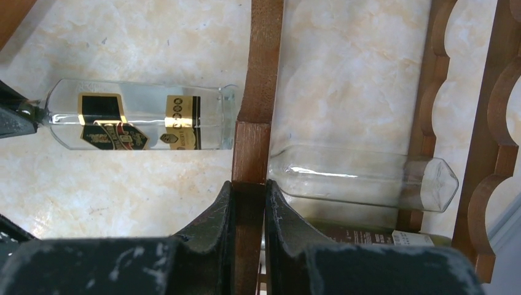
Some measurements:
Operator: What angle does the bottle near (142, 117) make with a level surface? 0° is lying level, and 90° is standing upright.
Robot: 15 degrees
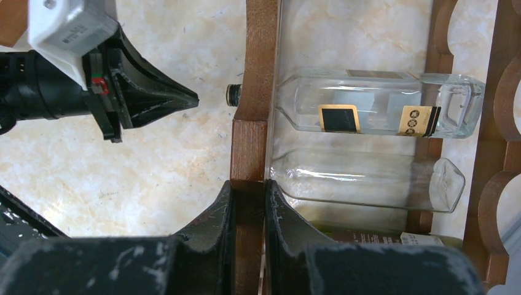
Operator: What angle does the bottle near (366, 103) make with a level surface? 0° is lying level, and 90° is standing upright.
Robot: 2 degrees
